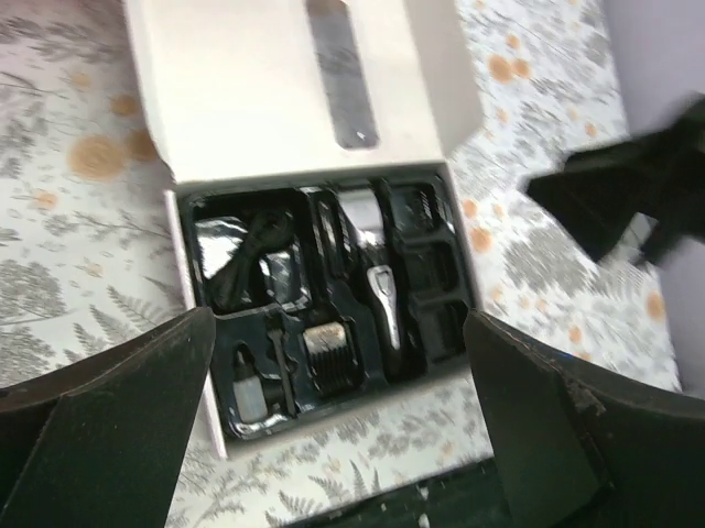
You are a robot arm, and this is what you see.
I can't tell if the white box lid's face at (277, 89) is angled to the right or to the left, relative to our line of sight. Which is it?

right

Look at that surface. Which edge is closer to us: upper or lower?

lower

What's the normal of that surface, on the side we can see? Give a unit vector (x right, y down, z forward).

(0.42, -0.15, -0.89)

